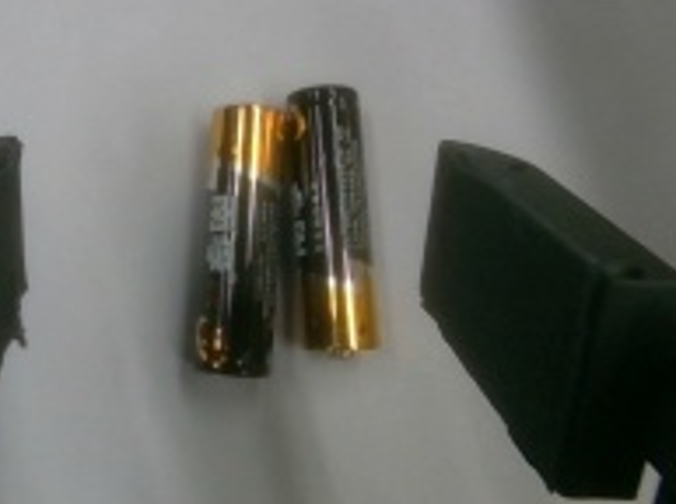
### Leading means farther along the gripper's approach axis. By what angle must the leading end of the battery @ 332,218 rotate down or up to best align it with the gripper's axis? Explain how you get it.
Ends: upper 326,85; lower 338,355
Axis, lower to upper (right, down, forward): x=-0.03, y=-1.00, z=0.09
Fingers: x=-0.22, y=-0.43, z=0.88
Result: turn it 60° down

